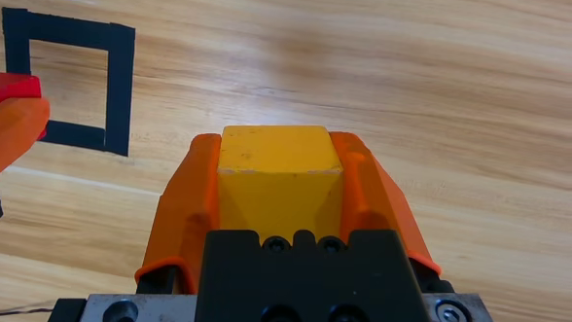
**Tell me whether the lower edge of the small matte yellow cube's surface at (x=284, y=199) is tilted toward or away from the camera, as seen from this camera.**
Away from the camera

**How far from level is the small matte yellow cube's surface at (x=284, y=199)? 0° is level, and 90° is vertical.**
6°

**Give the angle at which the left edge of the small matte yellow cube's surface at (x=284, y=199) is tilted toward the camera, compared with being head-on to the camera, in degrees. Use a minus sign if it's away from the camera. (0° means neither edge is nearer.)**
3

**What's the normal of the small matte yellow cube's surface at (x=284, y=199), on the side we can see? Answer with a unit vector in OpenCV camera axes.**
[0.04, 0.45, -0.89]

